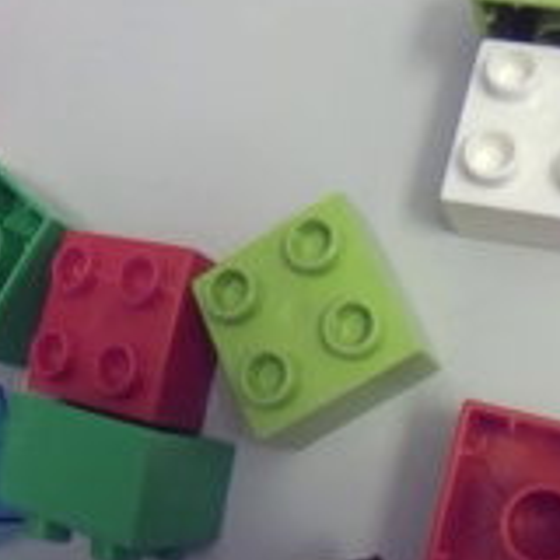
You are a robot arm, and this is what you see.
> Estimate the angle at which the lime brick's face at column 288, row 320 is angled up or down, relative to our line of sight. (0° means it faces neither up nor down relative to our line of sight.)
12° up.
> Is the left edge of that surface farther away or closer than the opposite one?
Farther away.
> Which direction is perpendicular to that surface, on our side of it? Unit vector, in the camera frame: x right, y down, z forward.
(-0.38, -0.24, -0.89)
